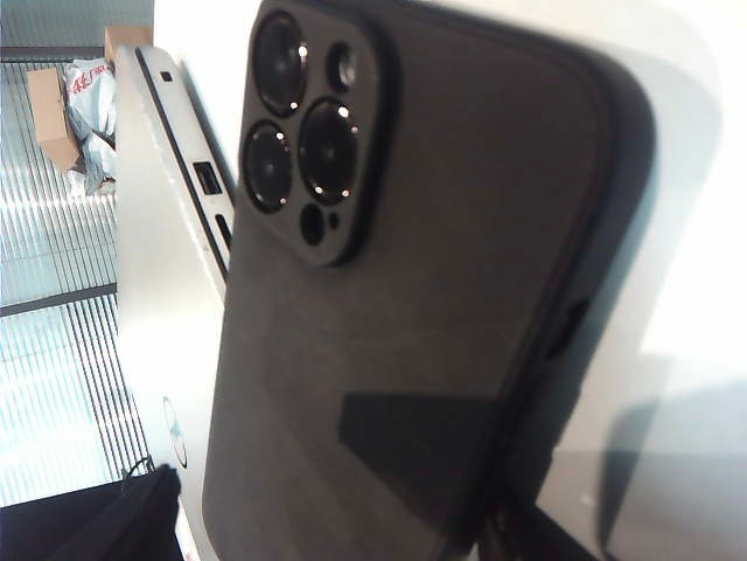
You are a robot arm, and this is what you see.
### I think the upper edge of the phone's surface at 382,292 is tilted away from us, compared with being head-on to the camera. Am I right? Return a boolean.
false

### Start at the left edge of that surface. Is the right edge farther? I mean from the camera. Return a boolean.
false

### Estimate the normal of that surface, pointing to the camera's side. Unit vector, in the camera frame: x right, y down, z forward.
(-0.75, 0.19, -0.63)

